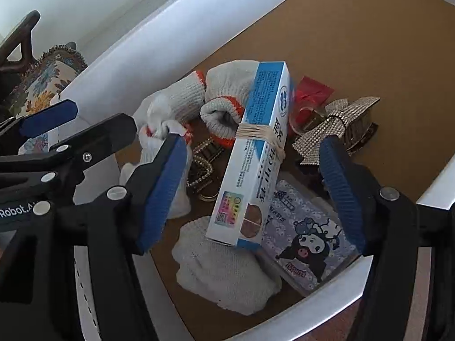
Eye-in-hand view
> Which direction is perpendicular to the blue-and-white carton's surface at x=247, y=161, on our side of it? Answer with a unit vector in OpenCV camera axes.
(-0.37, -0.32, -0.87)
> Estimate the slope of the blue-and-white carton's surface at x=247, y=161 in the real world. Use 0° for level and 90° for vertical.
3 deg.
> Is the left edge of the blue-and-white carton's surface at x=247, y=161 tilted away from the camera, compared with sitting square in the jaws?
Yes.
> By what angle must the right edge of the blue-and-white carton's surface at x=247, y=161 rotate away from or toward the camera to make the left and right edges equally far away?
Turn it 19 deg away from the camera.
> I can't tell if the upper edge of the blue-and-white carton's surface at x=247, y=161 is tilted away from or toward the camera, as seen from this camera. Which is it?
Away.
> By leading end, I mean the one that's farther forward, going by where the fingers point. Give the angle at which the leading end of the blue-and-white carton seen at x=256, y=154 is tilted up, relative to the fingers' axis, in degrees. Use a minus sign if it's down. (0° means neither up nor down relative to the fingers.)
40
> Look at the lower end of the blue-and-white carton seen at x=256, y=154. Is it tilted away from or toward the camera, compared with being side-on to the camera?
Toward.
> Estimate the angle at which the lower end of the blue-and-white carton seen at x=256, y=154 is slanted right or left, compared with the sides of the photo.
14 deg left.
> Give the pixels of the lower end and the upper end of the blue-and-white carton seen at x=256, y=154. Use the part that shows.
x=232, y=247 and x=278, y=60
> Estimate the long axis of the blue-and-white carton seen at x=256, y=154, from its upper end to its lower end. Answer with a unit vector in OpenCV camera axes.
(-0.27, 0.94, -0.21)
